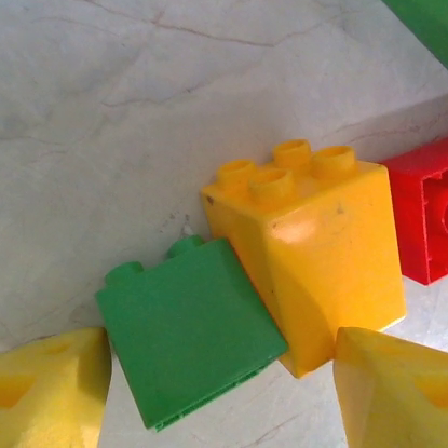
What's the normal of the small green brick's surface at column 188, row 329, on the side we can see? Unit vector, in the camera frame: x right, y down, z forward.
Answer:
(0.05, -0.38, -0.92)
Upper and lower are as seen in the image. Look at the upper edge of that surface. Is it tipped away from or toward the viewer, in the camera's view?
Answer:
away from the viewer
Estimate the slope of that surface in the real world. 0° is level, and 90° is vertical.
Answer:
43°
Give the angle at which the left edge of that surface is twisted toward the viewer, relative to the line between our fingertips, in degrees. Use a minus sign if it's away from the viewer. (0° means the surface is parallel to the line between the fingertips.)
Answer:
2
